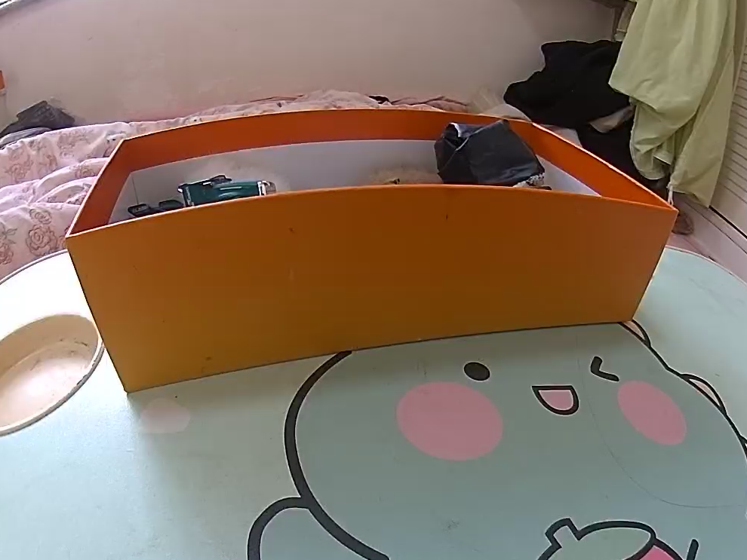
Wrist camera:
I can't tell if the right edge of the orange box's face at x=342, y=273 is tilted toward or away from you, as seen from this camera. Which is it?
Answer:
away from me
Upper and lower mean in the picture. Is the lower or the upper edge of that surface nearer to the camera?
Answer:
the upper edge
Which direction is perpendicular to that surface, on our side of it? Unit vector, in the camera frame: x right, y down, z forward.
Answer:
[0.29, 0.56, -0.77]
